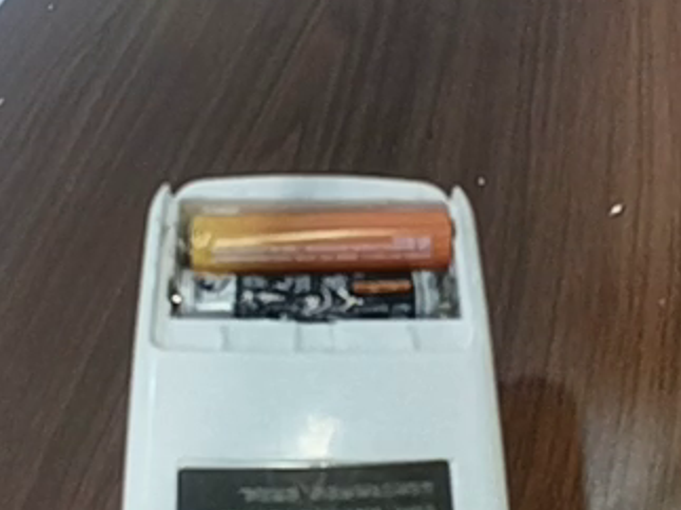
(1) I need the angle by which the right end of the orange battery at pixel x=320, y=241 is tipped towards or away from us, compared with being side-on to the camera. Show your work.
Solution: Ends: right x=452, y=237; left x=188, y=245
Axis, left to right (right, down, forward): (1.00, -0.03, 0.07)
Result: 2 deg away from us
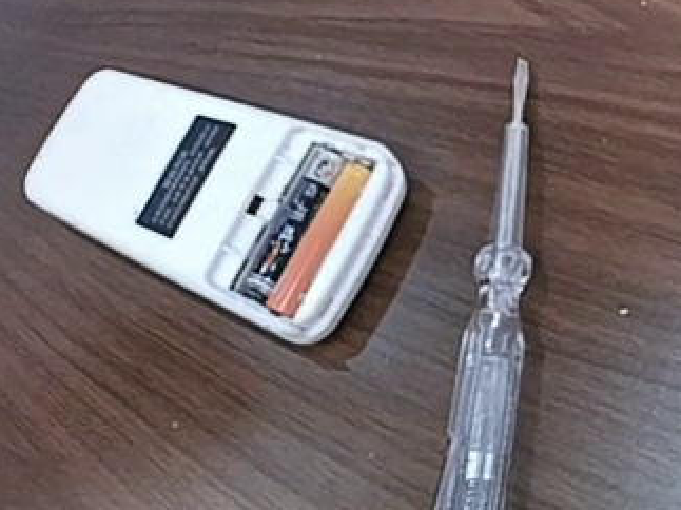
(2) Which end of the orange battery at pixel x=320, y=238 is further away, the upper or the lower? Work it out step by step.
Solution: Ends: upper x=362, y=163; lower x=279, y=314
Axis, lower to upper (right, down, forward): (0.46, -0.86, 0.20)
Result: The upper end
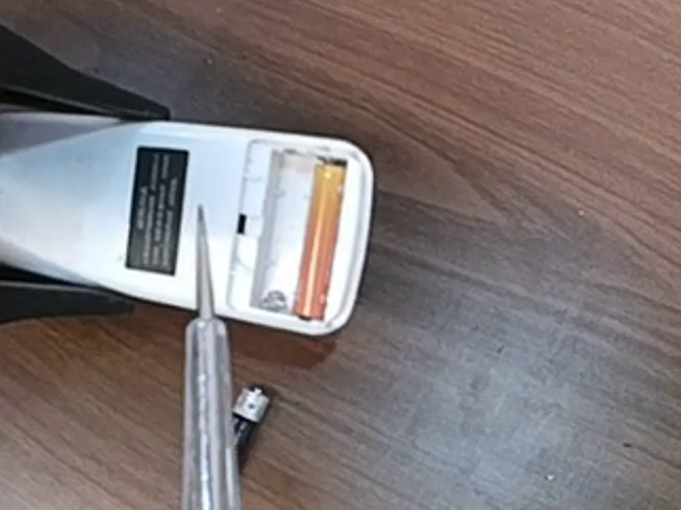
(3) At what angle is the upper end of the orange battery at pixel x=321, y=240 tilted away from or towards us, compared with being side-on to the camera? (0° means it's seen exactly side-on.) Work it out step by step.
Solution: Ends: upper x=333, y=161; lower x=307, y=319
Axis, lower to upper (right, down, forward): (0.17, -0.99, -0.03)
Result: 1 deg towards us
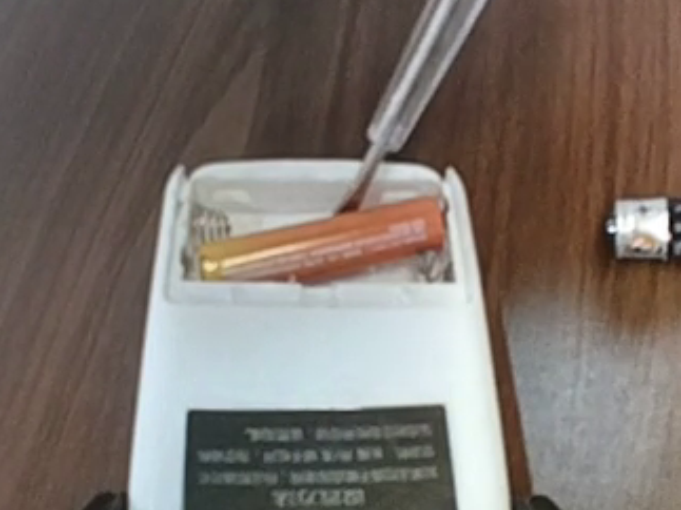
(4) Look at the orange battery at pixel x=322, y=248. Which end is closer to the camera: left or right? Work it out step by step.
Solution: Ends: left x=198, y=268; right x=445, y=226
Axis, right to left (right, down, forward): (-0.97, 0.17, -0.16)
Result: The left end
